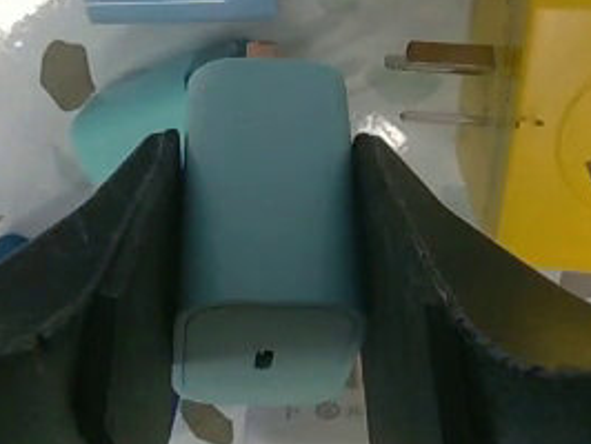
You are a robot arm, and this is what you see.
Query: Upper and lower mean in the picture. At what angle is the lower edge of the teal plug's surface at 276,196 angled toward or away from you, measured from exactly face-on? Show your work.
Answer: Normal (right, down, forward): (0.10, -0.49, -0.86)
Result: 31° toward
